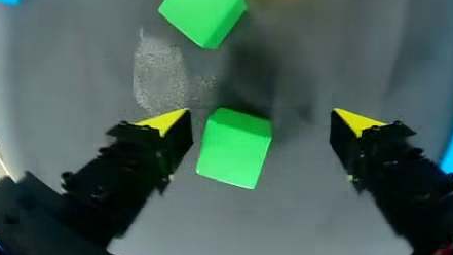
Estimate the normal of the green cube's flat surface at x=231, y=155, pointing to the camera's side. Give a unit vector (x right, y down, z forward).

(-0.19, 0.31, -0.93)

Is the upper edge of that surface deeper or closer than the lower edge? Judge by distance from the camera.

closer

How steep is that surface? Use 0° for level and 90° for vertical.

1 degree

